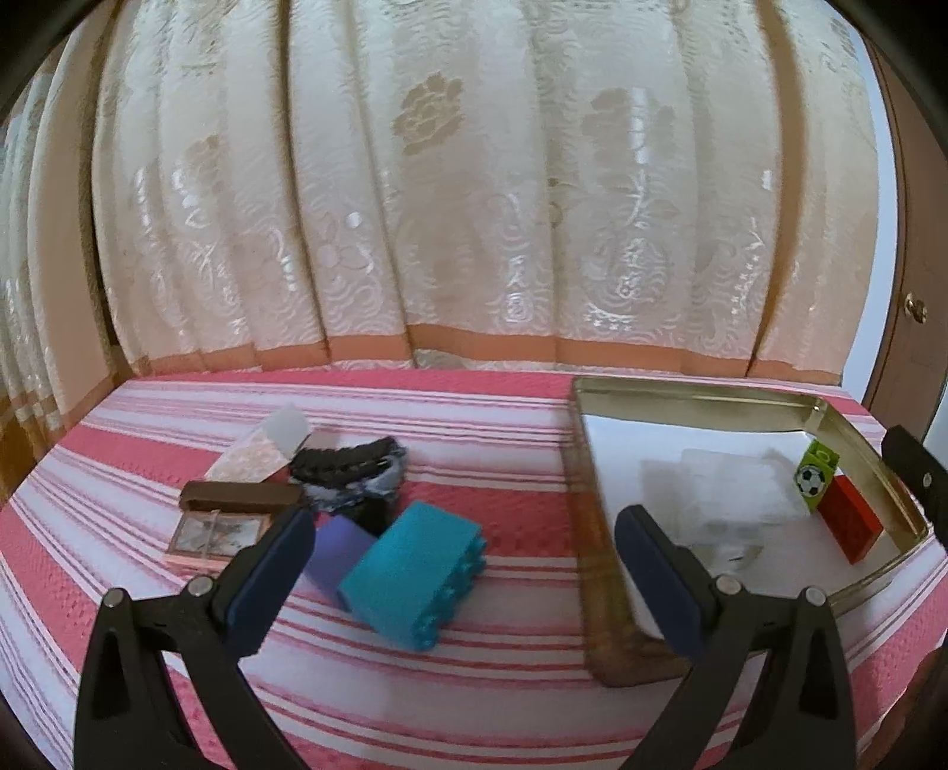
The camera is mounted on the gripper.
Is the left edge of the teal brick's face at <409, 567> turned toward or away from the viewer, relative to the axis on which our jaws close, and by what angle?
1 degree away
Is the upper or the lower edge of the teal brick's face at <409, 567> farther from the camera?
upper
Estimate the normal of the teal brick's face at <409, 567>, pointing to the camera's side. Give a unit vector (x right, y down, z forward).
(0.01, -0.88, -0.48)
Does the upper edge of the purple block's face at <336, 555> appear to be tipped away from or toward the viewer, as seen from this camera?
away
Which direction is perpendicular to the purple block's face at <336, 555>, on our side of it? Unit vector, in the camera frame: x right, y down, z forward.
(0.00, -0.88, -0.48)
